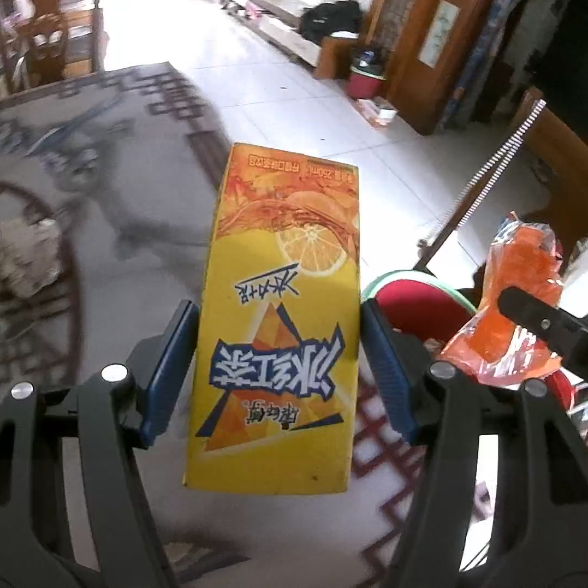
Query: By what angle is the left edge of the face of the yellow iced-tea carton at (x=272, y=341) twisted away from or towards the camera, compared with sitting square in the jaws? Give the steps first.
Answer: Normal (right, down, forward): x=0.22, y=-0.24, z=-0.95
Line between the fingertips: x=1.00, y=0.00, z=0.05
Result: 10 degrees towards.
